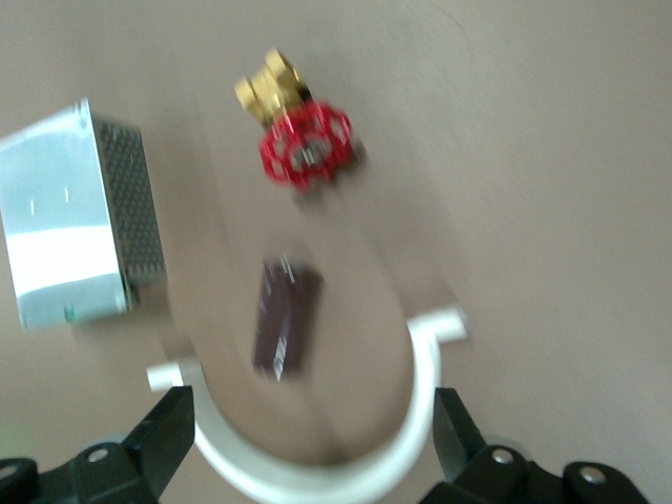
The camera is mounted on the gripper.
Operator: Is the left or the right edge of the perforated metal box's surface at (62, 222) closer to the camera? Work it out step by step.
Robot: Normal (right, down, forward): x=-0.33, y=0.02, z=-0.94
Result: the right edge
